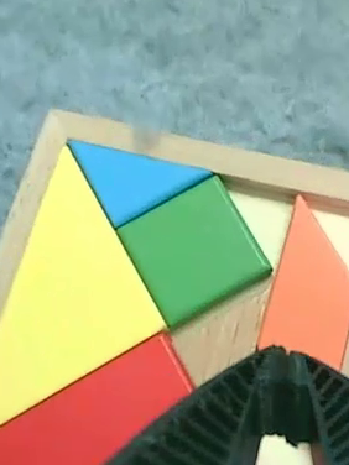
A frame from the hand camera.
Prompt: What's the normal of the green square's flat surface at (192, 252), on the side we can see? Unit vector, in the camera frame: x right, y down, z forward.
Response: x=-0.24, y=-0.27, z=-0.93

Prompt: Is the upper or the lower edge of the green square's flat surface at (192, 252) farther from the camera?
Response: the upper edge

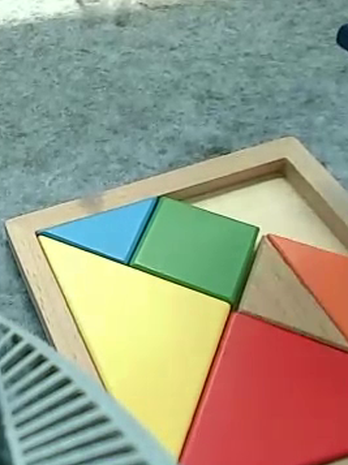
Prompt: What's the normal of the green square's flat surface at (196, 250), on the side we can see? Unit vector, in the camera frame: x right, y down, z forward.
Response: x=0.15, y=-0.61, z=-0.78

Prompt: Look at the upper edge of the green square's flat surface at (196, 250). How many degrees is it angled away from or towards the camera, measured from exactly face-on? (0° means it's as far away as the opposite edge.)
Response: away from the camera by 37 deg

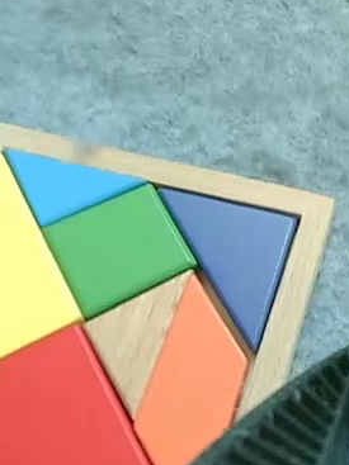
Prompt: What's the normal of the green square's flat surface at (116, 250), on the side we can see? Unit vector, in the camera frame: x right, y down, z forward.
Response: x=-0.20, y=-0.45, z=-0.87

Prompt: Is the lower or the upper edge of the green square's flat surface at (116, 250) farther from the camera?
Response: the upper edge

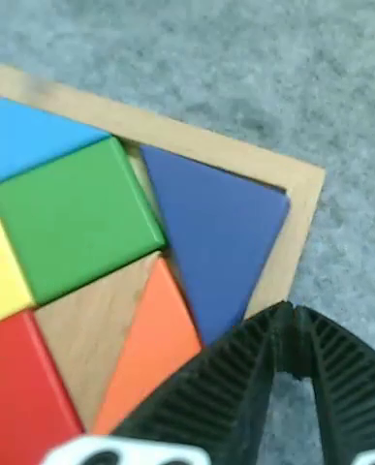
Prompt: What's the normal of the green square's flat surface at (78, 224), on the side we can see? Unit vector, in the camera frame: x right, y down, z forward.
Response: x=-0.17, y=-0.21, z=-0.96

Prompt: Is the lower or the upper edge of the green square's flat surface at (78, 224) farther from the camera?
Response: the upper edge

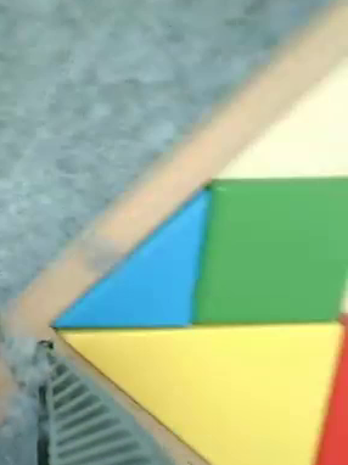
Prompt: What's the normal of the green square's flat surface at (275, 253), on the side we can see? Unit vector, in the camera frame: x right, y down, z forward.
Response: x=0.28, y=0.29, z=-0.92

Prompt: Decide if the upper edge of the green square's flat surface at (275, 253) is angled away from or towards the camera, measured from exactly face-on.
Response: towards the camera

